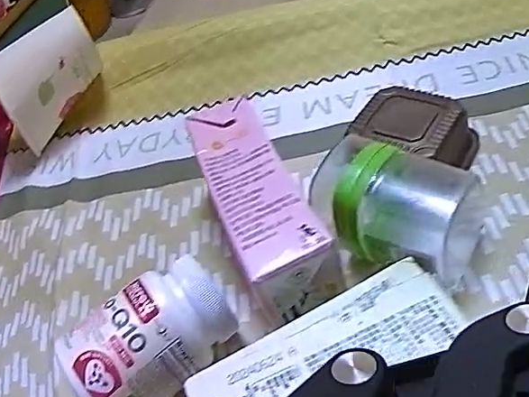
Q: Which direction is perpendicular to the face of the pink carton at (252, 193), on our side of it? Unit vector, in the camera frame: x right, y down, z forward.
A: [-0.24, -0.71, -0.66]
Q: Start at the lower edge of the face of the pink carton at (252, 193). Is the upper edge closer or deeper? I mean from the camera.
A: deeper
